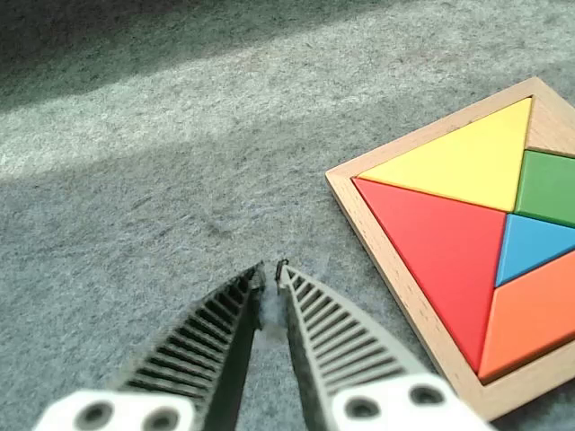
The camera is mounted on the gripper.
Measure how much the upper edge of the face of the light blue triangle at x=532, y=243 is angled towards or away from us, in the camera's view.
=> 26 deg away
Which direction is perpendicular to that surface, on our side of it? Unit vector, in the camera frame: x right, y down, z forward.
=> [-0.20, -0.48, -0.86]
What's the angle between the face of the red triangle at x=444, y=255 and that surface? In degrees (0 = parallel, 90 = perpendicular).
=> 1 deg
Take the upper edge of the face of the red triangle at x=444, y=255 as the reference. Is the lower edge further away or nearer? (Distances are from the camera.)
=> Nearer
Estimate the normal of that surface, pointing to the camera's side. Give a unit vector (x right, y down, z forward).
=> [-0.21, -0.48, -0.85]
